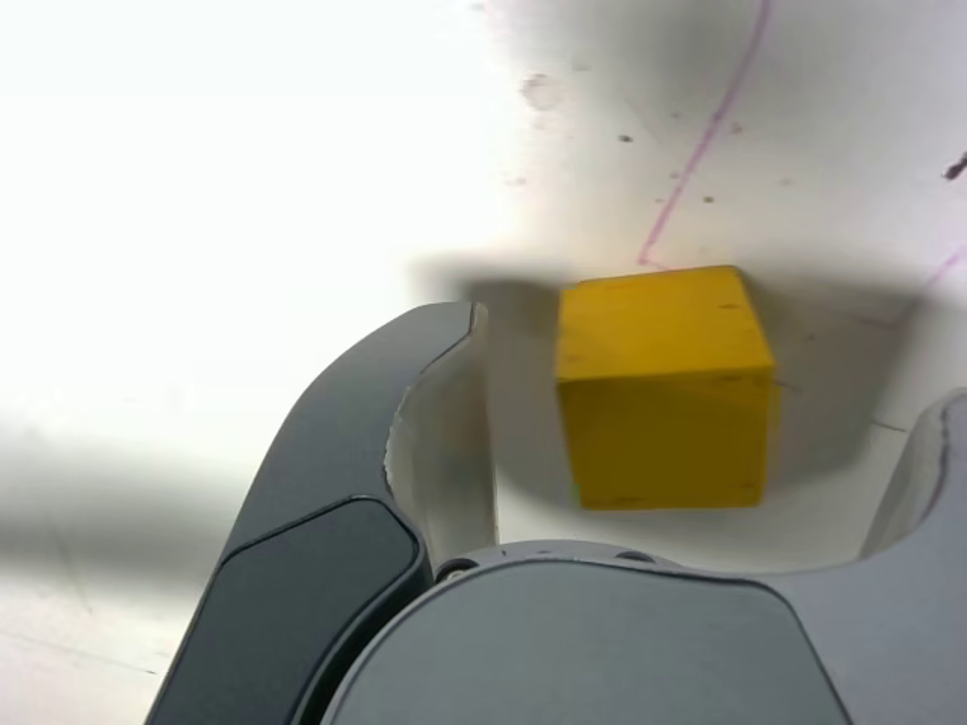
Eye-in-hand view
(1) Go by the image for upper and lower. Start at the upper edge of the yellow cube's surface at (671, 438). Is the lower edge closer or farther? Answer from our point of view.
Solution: farther
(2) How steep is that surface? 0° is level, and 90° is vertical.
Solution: 13 degrees
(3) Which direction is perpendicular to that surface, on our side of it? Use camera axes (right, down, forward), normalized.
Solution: (-0.07, 0.42, -0.90)
